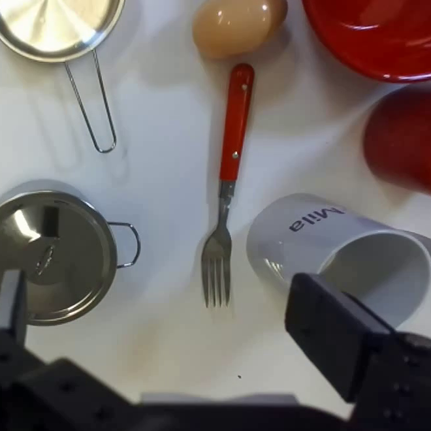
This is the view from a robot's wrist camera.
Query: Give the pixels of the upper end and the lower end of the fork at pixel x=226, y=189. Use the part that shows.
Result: x=244, y=63 and x=209, y=307
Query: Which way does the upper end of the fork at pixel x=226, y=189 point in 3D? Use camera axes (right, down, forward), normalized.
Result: (0.11, -0.94, -0.31)
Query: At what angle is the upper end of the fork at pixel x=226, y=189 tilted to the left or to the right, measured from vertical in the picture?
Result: 8° right
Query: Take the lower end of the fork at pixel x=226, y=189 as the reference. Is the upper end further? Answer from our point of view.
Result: no
